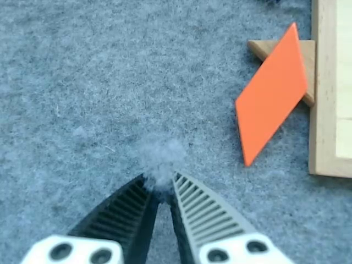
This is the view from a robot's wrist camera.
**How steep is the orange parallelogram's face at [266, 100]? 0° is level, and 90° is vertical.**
14°.

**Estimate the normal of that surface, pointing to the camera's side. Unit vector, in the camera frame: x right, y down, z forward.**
[-0.29, -0.02, -0.96]

